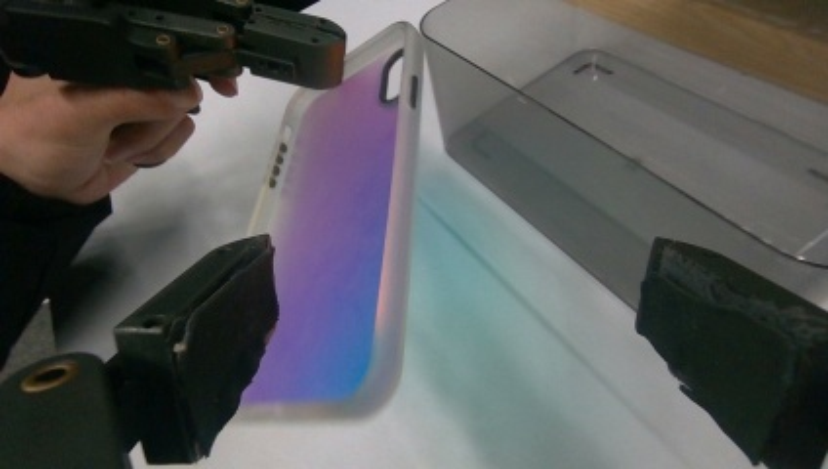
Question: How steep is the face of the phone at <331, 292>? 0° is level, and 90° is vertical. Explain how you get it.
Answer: Normal (right, down, forward): x=-0.56, y=-0.55, z=-0.62
Up: x=-0.19, y=-0.55, z=-0.81
Result: 24°.

